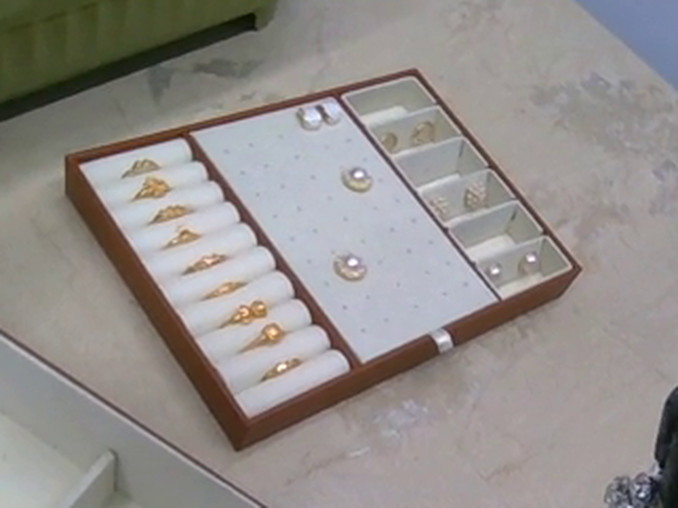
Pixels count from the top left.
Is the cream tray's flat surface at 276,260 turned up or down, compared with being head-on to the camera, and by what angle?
40 deg up
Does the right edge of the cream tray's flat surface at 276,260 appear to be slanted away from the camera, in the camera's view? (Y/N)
Y
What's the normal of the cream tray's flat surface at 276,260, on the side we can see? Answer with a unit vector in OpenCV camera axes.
(0.25, -0.63, -0.73)
